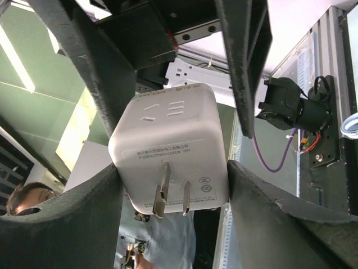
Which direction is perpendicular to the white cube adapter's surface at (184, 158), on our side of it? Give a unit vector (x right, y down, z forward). [-0.05, 0.48, -0.87]
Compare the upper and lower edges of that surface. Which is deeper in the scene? lower
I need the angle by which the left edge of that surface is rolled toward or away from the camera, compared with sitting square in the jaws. away by 3°
